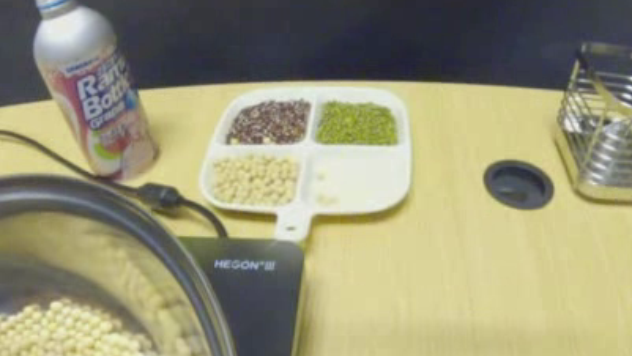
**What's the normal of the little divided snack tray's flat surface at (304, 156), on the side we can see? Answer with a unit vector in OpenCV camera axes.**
[-0.13, -0.72, -0.69]

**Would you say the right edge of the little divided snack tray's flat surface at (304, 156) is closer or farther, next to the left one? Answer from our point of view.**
closer

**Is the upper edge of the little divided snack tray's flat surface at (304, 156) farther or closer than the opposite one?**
farther

